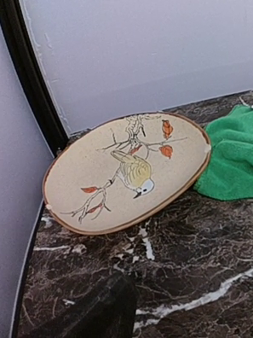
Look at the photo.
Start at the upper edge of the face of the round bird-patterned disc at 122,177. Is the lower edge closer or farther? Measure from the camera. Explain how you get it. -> Normal (right, down, forward): [-0.33, -0.76, -0.56]
Result: closer
